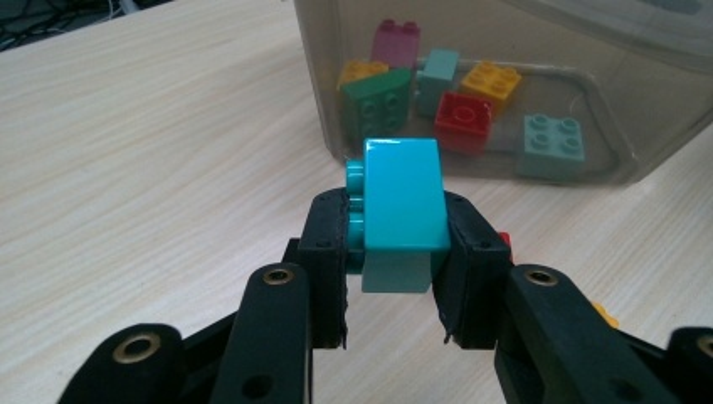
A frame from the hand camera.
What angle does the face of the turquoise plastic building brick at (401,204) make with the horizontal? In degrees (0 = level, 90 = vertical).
6°
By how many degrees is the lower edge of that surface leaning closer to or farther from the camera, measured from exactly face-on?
31° closer
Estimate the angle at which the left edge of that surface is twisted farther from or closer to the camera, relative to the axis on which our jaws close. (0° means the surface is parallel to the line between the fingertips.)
1° closer
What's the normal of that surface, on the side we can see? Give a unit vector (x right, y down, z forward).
x=0.01, y=-0.52, z=-0.85
